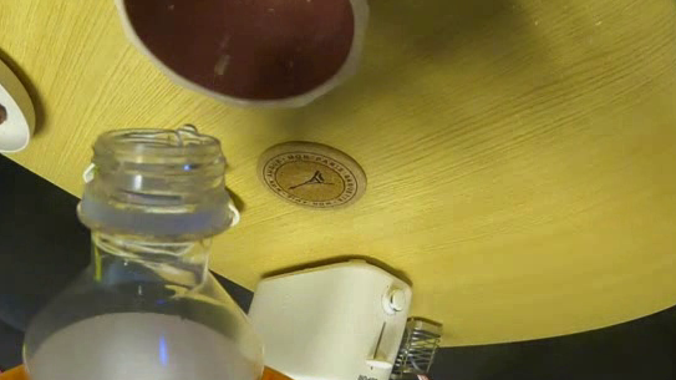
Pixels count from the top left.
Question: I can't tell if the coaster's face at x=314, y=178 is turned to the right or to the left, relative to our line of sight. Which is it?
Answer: to the left

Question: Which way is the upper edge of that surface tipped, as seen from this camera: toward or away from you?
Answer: toward me

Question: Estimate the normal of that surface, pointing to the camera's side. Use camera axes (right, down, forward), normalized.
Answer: x=-0.20, y=0.82, z=-0.54

